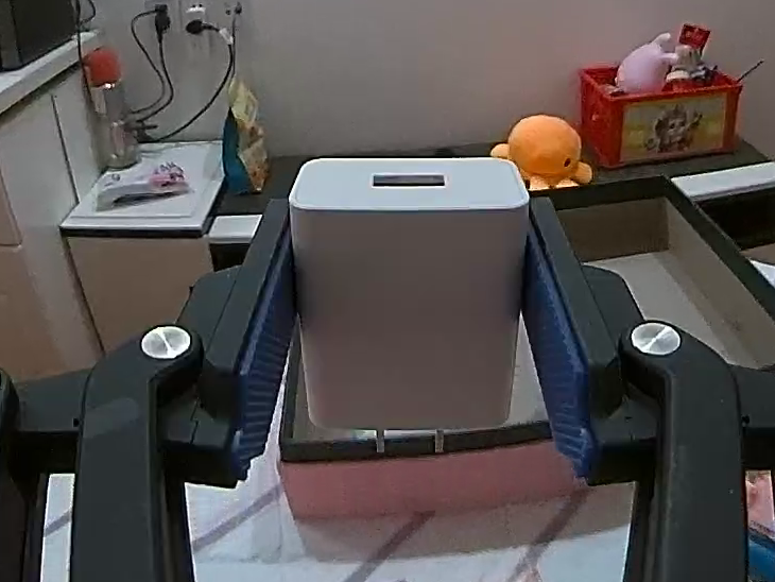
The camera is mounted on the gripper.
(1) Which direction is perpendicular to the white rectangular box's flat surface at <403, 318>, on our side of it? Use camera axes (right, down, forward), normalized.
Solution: [-0.02, 0.54, -0.84]
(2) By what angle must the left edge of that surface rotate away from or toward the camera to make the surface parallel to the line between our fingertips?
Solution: Turn it 1 degree toward the camera
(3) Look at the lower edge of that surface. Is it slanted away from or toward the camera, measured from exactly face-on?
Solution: Away
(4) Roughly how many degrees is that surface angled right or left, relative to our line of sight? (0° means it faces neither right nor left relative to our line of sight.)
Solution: 0 degrees
